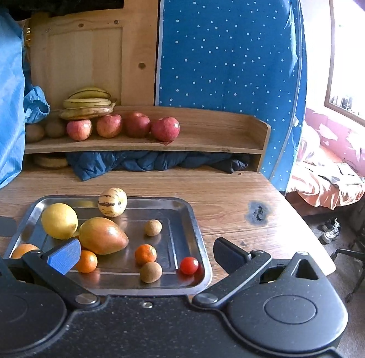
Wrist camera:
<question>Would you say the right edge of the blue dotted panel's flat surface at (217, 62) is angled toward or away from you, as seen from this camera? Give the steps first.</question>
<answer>Normal (right, down, forward): [0.17, 0.61, -0.78]
Result: away from me</answer>
